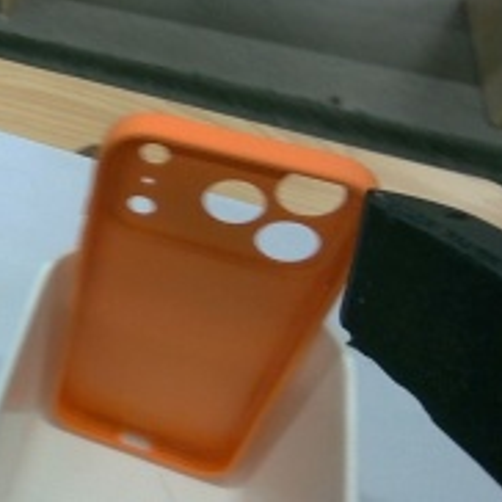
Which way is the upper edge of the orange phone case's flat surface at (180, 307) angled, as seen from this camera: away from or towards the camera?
Towards
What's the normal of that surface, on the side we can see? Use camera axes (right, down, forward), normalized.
(0.01, 0.67, -0.74)
